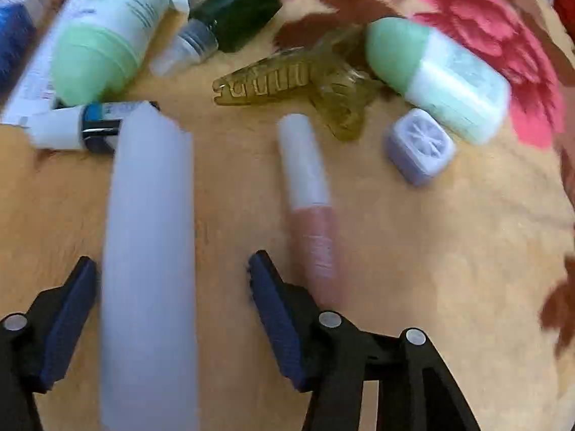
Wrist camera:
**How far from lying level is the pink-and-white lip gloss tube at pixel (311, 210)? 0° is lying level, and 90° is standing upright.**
2 deg

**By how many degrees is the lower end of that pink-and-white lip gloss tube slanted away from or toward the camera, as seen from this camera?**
Toward the camera by 16 deg

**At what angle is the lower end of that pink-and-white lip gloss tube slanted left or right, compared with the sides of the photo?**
Right by 10 deg

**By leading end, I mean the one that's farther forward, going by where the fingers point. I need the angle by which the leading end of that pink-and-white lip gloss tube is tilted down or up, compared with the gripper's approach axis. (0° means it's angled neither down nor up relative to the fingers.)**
Up by 52 deg

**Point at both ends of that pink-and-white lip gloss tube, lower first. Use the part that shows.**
(324, 308) and (289, 114)

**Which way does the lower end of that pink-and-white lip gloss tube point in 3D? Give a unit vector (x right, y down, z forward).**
(0.16, 0.95, -0.26)

